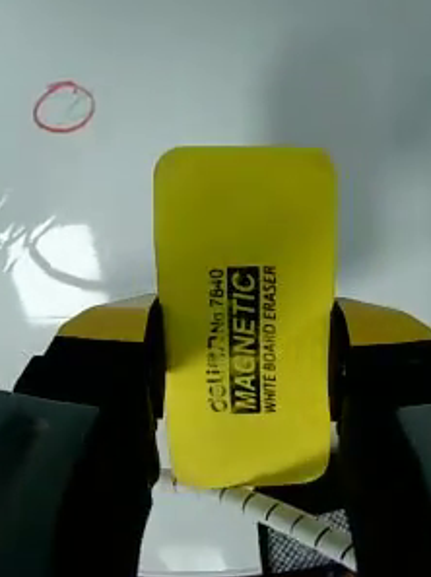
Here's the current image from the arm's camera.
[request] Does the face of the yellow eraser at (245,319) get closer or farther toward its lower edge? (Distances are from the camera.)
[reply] Farther
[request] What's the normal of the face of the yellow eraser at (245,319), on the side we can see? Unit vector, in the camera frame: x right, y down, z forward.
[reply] [-0.07, 0.19, -0.98]
